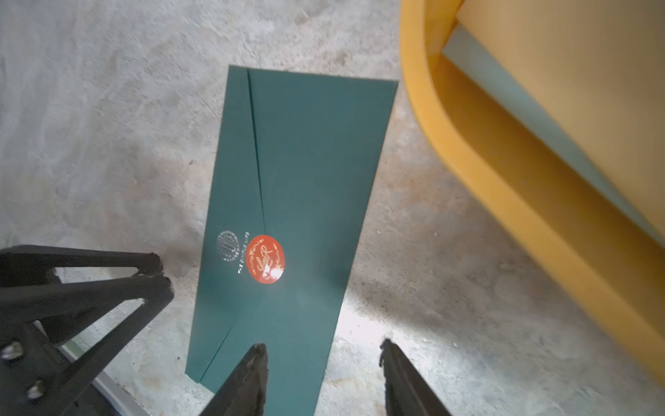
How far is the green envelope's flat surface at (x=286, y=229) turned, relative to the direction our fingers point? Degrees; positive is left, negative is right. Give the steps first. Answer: Normal (right, down, forward): (-0.31, 0.02, -0.95)
Fingers: (-0.03, -0.40, 0.92)
Result: 21
